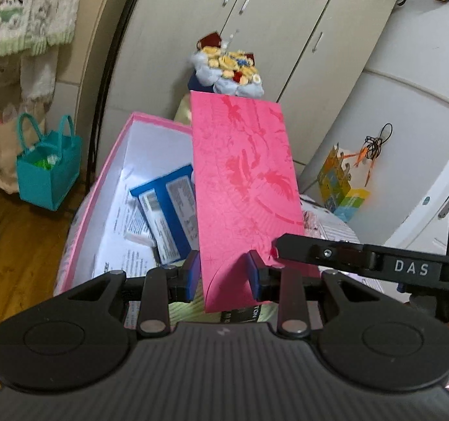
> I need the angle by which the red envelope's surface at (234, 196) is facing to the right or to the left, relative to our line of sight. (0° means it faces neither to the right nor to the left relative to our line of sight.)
20° to the right.
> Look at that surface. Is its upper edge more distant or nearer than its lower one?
More distant.
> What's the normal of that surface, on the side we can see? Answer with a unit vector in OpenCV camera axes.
(0.29, -0.25, -0.92)
